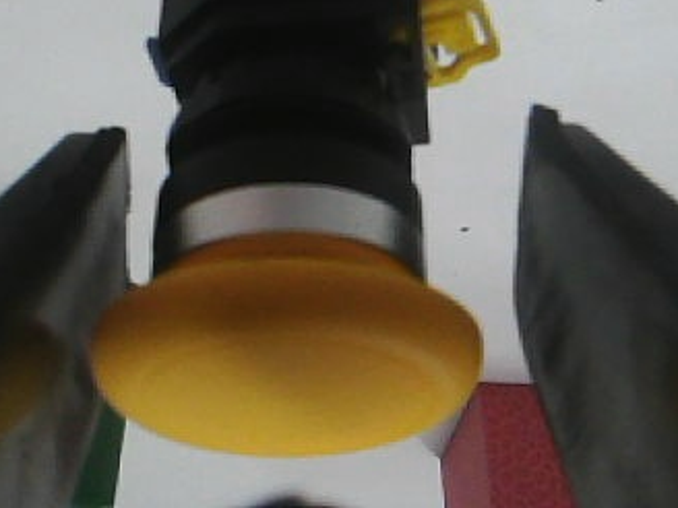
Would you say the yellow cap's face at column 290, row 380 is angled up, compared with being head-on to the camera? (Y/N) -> N
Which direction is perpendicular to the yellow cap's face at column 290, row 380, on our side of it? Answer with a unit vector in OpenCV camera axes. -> x=0.01, y=0.85, z=-0.53
